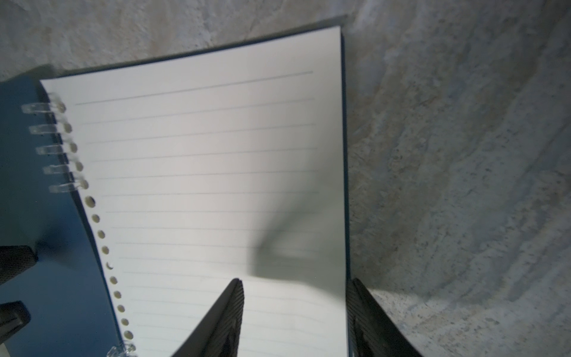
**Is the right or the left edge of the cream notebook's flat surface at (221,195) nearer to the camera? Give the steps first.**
Normal (right, down, forward): (-0.15, 0.27, -0.95)
Result: right

